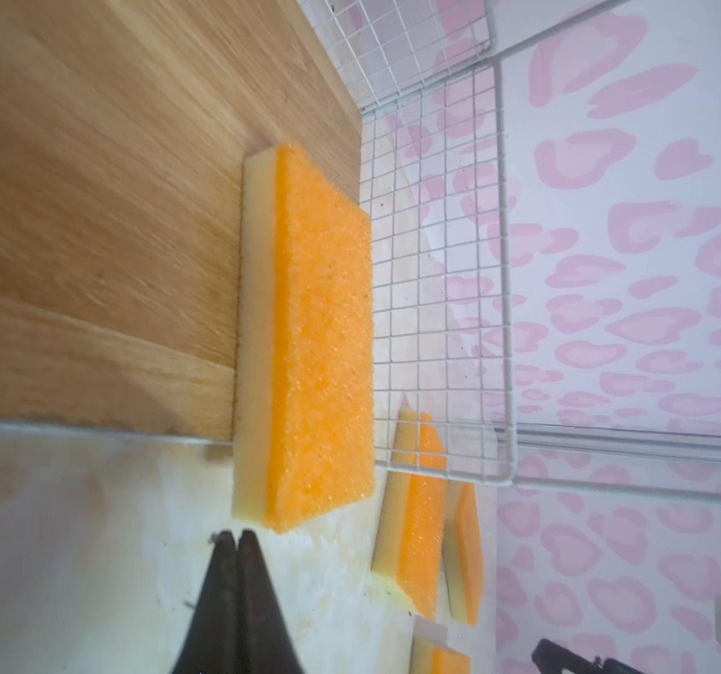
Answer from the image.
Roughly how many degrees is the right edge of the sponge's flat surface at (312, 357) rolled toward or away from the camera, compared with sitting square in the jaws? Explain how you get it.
Normal (right, down, forward): [0.92, -0.08, -0.38]
Line between the fingertips: [0.94, 0.00, 0.33]
Result: Away by 48 degrees.
